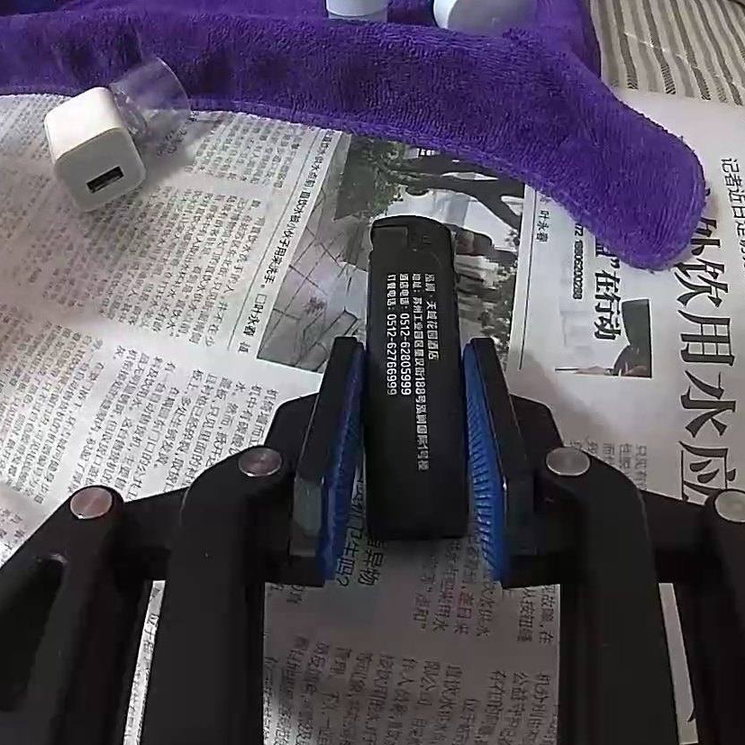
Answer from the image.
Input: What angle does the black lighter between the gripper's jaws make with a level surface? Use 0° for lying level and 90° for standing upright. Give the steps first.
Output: Ends: upper x=410, y=216; lower x=416, y=540
Axis, lower to upper (right, down, forward): [0.02, -0.92, 0.38]
Up: [-0.07, -0.42, -0.91]
Result: 2 degrees
